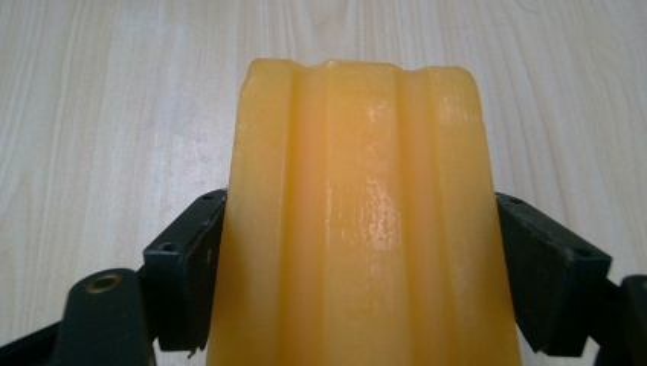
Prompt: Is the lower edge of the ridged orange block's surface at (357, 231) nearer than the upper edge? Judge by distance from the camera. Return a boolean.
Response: true

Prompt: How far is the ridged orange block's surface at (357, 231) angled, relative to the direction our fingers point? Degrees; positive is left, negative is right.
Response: 1

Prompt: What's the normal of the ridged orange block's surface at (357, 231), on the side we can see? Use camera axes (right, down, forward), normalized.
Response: (-0.01, -0.29, -0.96)

